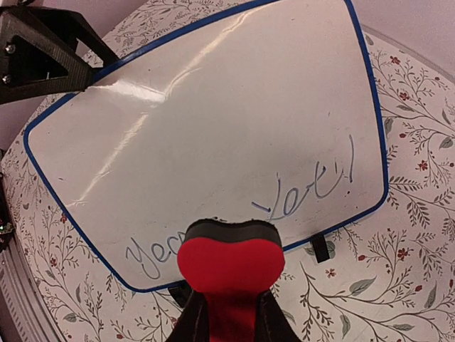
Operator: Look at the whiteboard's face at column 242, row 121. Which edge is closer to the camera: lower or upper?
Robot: the upper edge
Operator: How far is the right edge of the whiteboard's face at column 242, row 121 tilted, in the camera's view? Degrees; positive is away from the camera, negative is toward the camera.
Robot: 4
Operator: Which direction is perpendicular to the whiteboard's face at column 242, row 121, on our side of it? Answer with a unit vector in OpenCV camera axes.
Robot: x=0.01, y=0.43, z=-0.90
